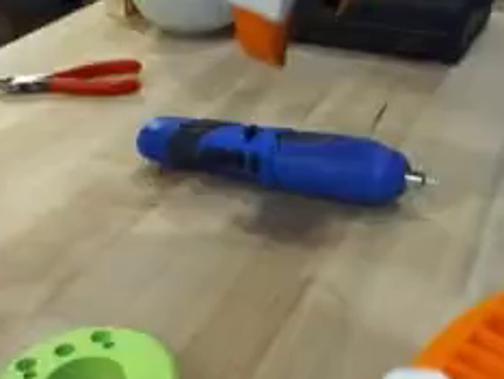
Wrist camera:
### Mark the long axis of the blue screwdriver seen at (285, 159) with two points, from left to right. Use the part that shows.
(138, 132) and (426, 184)

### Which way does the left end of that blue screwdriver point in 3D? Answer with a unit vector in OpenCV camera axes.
(-0.88, -0.17, 0.45)

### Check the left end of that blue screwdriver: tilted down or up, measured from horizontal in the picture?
up

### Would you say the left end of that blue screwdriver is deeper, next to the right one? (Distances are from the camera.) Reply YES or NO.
YES

